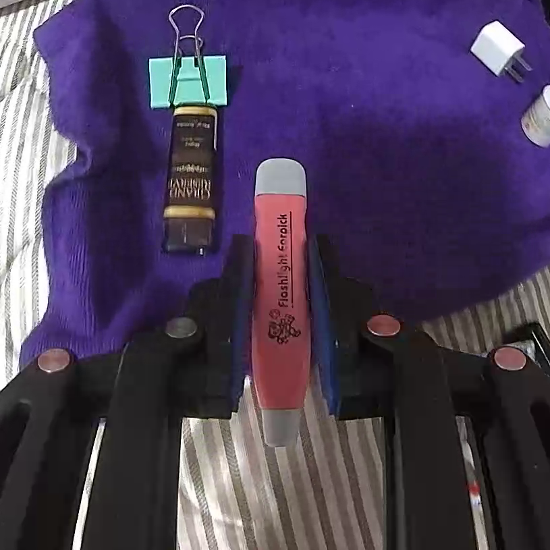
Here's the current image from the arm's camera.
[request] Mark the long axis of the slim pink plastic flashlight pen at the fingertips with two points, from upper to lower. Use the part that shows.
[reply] (281,158) and (281,447)
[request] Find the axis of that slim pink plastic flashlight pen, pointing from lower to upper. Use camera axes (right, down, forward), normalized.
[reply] x=0.00, y=-0.98, z=0.22
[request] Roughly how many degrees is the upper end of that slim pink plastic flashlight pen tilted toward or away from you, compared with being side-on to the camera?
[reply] 10 degrees away
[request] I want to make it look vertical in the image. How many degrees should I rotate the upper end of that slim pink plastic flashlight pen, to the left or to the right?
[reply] 0 degrees
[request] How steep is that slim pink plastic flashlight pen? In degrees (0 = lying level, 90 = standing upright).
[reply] 2 degrees
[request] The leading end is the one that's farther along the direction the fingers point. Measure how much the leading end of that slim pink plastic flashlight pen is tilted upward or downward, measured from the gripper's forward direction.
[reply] 43 degrees up
